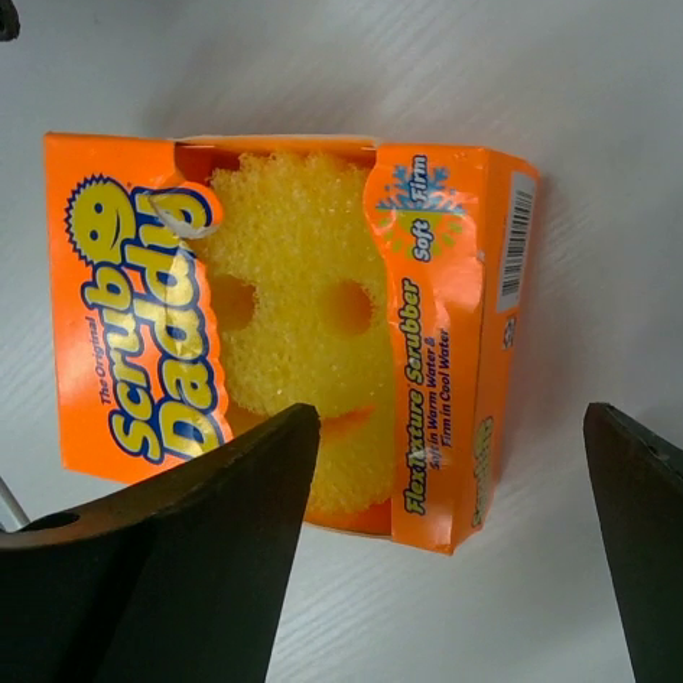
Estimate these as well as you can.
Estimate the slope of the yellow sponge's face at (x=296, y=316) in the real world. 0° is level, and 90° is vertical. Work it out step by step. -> Normal (right, down, forward): x=-0.44, y=0.15, z=-0.89
Up: x=-0.46, y=0.15, z=-0.88
Result: 1°
